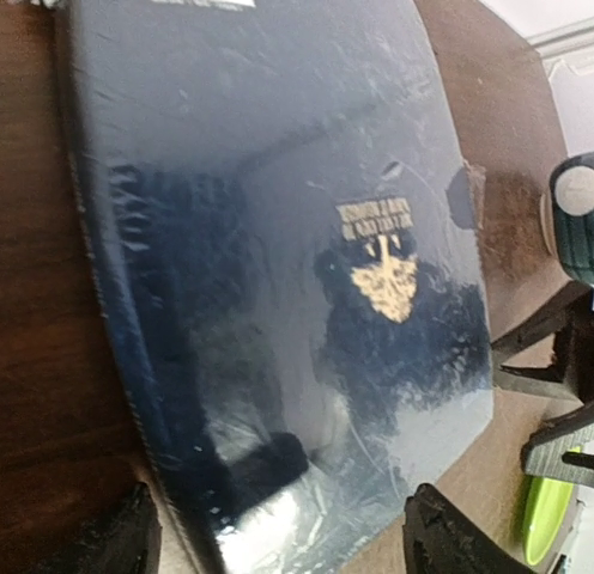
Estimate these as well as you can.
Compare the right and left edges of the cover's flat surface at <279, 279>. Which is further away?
The right edge
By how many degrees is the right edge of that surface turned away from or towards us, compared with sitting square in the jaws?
Away from us by 36 deg
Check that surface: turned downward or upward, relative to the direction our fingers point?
Upward
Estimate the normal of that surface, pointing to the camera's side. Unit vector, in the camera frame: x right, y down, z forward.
x=0.61, y=-0.03, z=-0.79
